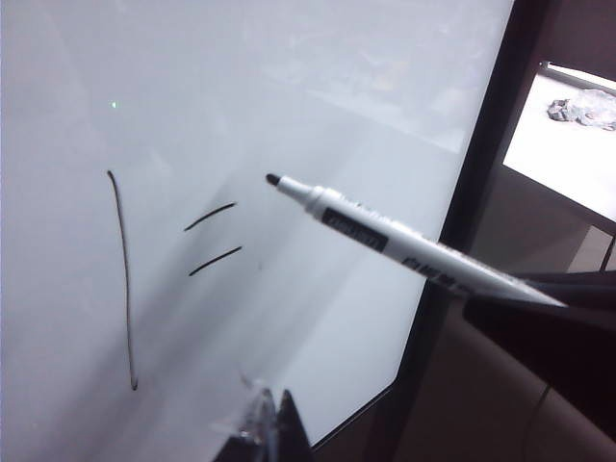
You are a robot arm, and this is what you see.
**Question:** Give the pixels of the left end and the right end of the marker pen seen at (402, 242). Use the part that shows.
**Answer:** (266, 177) and (559, 317)

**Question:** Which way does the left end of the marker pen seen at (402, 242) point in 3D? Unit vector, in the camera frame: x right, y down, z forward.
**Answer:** [-0.90, -0.44, 0.08]

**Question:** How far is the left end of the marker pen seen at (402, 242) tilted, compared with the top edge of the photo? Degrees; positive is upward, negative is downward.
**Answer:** 26

